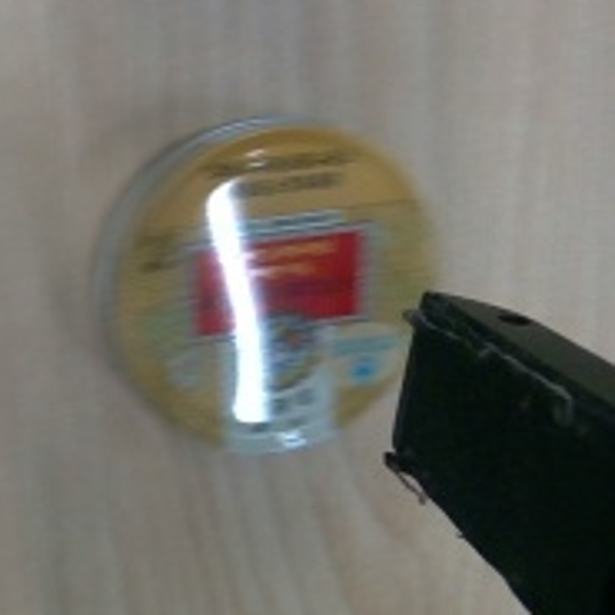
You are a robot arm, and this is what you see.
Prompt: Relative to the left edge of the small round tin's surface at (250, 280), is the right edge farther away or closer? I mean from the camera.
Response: Farther away

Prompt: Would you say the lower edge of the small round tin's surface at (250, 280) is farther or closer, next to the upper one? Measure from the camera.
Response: Farther

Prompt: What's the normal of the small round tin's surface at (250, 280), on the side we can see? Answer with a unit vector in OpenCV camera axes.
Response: x=0.47, y=0.28, z=-0.84

